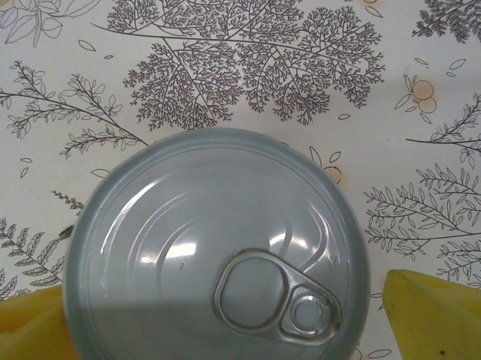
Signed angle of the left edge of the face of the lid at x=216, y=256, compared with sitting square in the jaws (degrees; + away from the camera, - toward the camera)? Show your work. Normal (right, down, forward): [0.05, -0.03, -1.00]
Line between the fingertips: [1.00, -0.02, -0.02]
Result: -4
